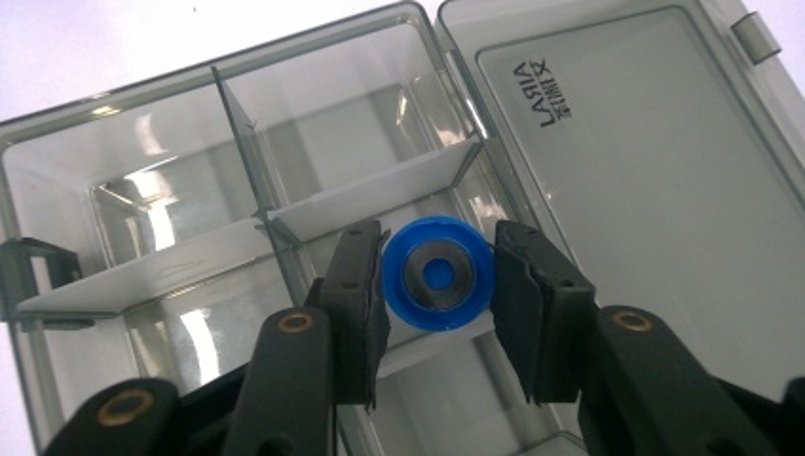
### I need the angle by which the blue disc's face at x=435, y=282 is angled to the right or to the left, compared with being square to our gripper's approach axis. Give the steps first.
Normal (right, down, forward): x=-0.08, y=0.00, z=-1.00
Fingers: x=-0.01, y=-0.31, z=0.95
Result: 5 degrees to the left.

